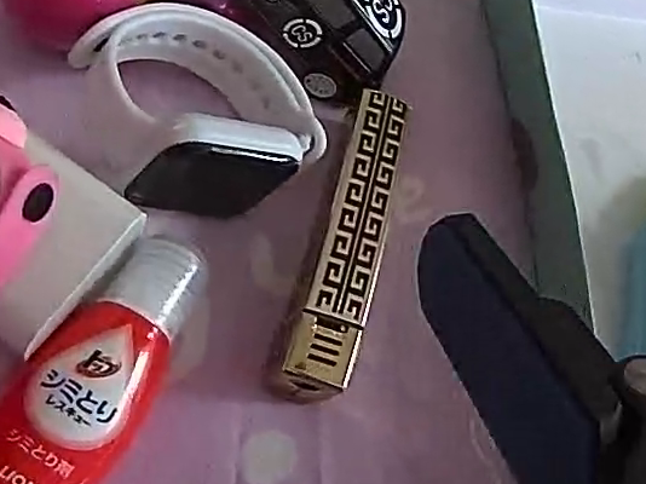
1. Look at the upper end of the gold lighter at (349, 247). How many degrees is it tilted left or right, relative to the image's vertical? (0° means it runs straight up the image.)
Right by 15°
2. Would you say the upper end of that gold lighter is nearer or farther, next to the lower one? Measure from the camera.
Farther
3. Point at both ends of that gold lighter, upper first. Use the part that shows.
(385, 91) and (305, 400)
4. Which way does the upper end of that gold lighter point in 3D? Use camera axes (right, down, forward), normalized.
[0.23, -0.88, 0.41]
